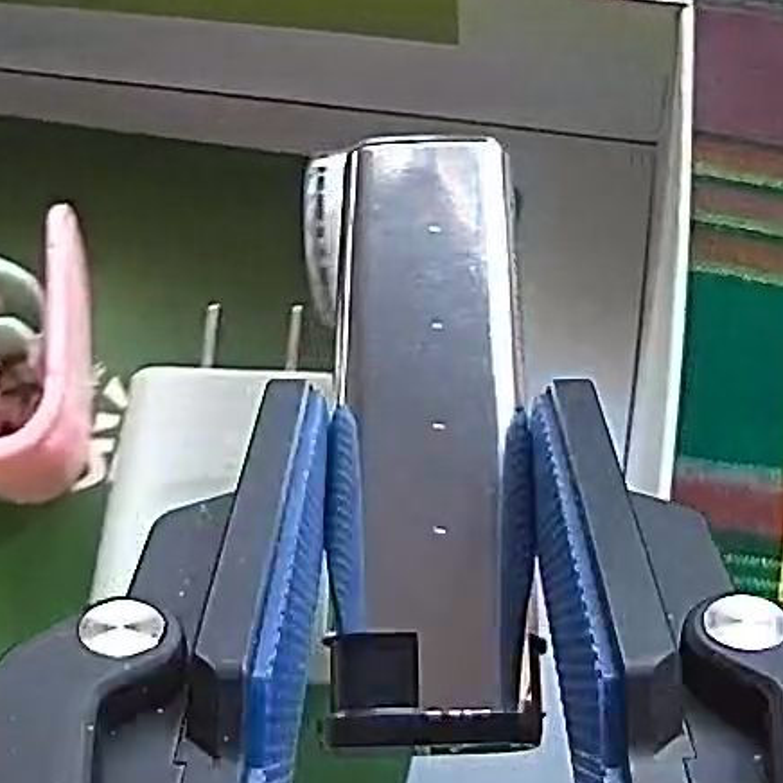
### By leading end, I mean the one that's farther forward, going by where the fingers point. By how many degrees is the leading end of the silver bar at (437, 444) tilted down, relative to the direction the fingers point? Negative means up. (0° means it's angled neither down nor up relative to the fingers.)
-36

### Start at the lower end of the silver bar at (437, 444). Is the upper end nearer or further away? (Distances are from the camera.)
further away

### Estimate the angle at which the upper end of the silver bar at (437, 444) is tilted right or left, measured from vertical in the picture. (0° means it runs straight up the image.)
left by 1 degree

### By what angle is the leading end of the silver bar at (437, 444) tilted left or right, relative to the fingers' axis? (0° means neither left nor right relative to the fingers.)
left by 1 degree

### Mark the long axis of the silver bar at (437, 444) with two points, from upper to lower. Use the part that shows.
(430, 138) and (443, 747)

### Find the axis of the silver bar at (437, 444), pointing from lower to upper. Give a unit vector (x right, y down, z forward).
(0.00, -0.90, 0.44)

